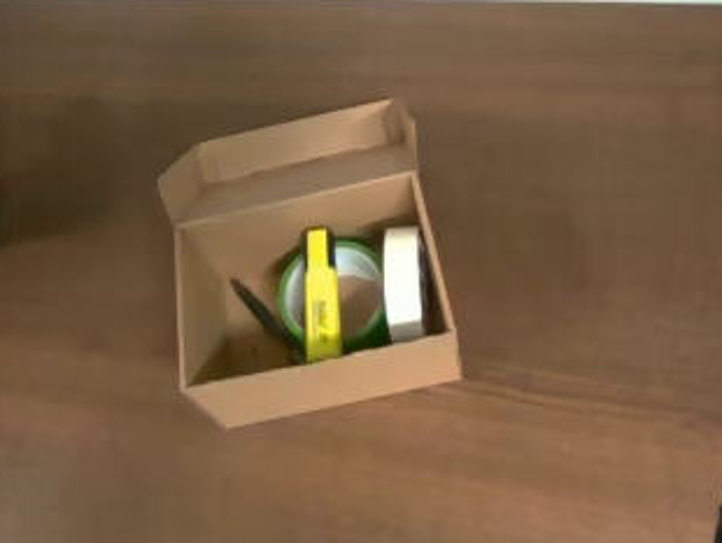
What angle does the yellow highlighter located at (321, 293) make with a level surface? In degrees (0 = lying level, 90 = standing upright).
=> 9°.
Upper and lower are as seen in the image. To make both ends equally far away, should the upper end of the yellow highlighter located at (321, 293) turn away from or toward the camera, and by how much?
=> Turn it toward the camera by 16°.
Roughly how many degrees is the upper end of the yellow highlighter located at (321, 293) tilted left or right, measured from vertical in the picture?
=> Left by 2°.
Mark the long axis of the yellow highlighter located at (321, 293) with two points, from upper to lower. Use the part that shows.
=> (319, 229) and (323, 359)
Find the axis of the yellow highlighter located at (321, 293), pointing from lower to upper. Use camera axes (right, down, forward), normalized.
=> [-0.05, -0.95, 0.30]
